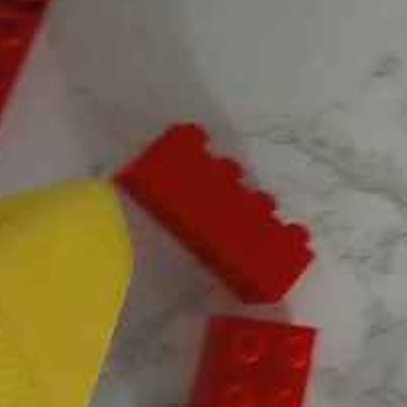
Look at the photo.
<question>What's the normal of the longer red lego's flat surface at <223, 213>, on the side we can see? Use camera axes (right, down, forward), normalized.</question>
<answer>[0.25, -0.08, -0.97]</answer>
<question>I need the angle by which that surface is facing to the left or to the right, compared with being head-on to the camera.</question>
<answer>right by 16°</answer>
